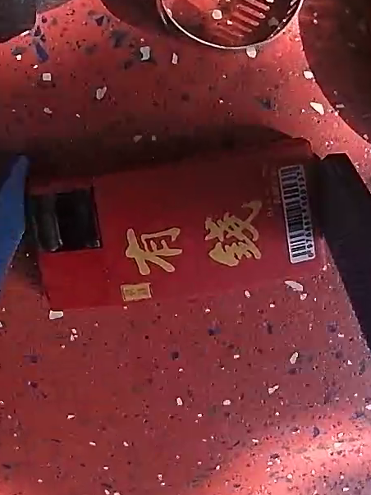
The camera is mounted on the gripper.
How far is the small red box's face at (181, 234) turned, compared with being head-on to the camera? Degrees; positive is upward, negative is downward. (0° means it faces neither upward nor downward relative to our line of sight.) -14
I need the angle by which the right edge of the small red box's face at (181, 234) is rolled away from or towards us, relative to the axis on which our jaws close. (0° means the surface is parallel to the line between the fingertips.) 0 degrees
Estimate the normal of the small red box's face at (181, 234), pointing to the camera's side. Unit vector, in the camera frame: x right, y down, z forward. [0.03, 0.27, -0.96]
